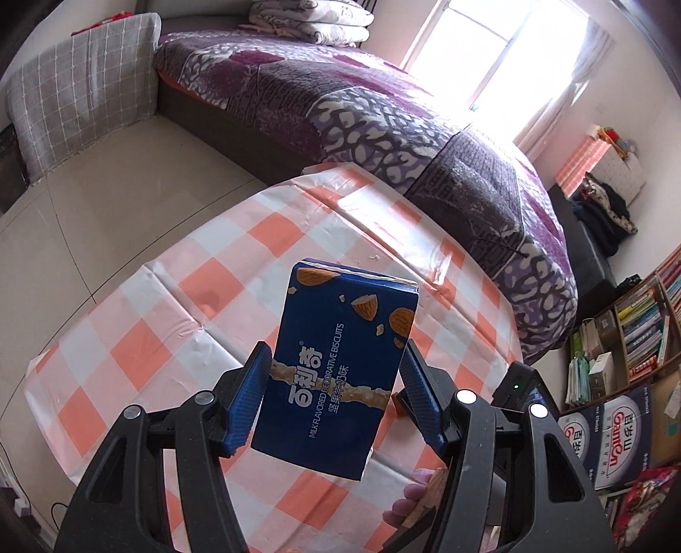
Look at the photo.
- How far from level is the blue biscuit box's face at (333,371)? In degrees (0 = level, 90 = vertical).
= 36 deg
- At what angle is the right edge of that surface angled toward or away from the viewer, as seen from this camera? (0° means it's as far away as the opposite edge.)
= Toward by 7 deg
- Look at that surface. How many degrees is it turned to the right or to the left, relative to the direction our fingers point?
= Left by 8 deg
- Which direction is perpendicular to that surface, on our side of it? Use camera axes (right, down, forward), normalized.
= (-0.09, -0.12, -0.99)
